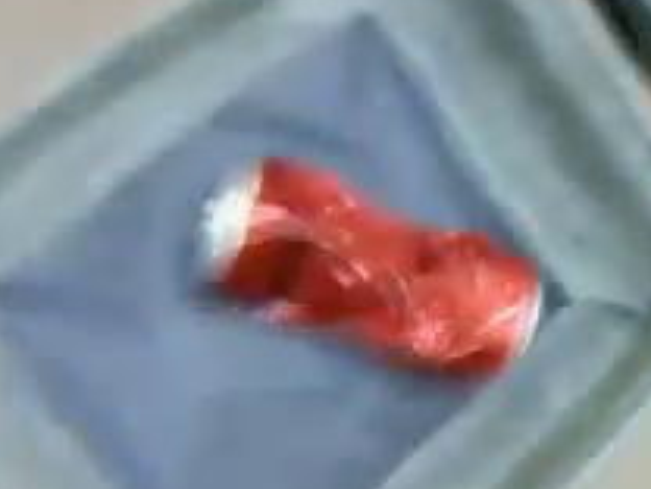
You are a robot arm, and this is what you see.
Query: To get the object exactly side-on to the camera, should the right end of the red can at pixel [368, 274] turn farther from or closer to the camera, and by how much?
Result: turn it 17° closer to the camera
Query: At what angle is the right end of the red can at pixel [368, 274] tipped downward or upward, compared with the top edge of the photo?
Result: 20° downward
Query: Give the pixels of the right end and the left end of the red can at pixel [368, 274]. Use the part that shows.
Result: [534, 334] and [203, 213]
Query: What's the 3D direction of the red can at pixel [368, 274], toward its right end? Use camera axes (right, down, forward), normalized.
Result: x=0.91, y=0.33, z=0.25
